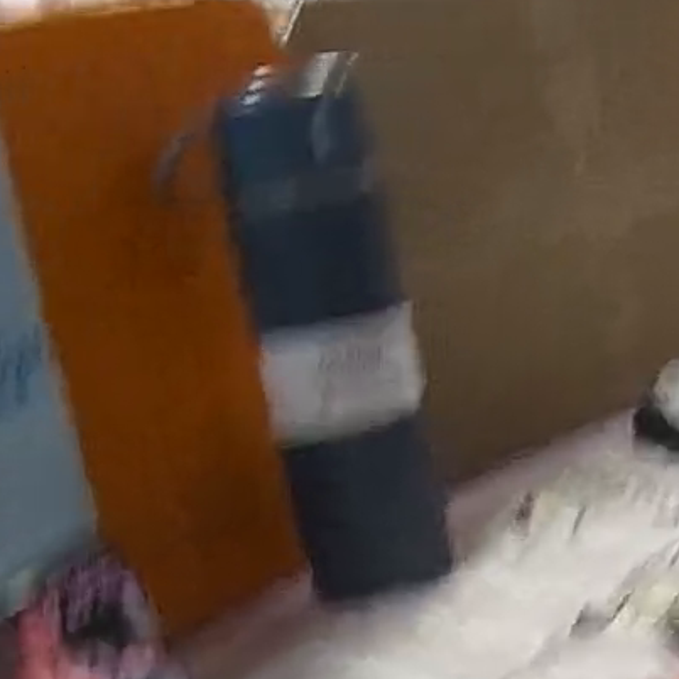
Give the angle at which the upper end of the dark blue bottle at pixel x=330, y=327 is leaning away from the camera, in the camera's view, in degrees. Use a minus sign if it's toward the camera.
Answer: -6
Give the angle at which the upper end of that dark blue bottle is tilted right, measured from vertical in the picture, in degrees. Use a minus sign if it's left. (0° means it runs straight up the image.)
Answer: -10
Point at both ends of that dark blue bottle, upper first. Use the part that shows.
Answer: x=282, y=62 and x=380, y=593
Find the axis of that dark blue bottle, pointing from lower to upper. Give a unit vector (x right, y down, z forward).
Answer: x=-0.18, y=-0.98, z=-0.10
